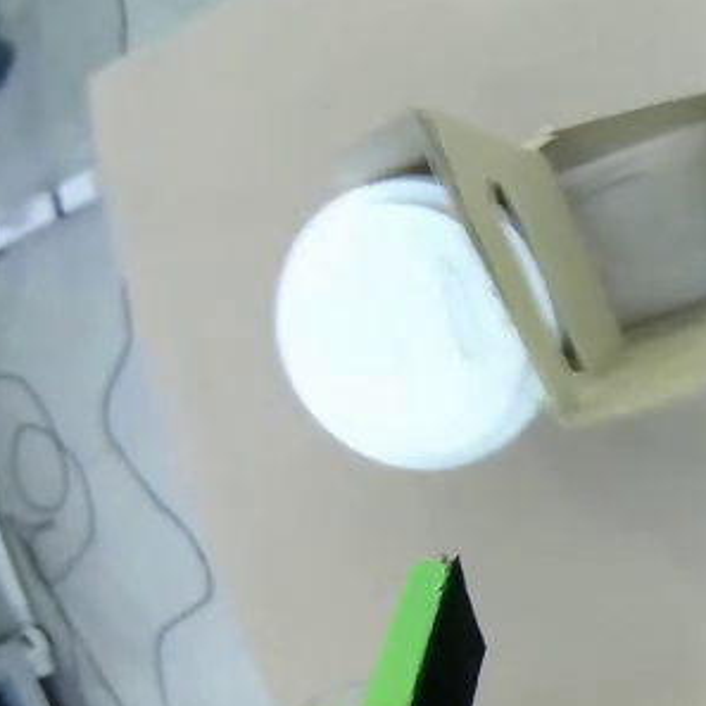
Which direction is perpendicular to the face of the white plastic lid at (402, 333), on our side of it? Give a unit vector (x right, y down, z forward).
(-0.34, 0.25, -0.91)

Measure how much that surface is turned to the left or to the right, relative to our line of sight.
left by 17°

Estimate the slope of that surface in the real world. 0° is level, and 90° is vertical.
10°

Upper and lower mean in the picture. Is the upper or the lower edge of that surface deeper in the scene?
lower

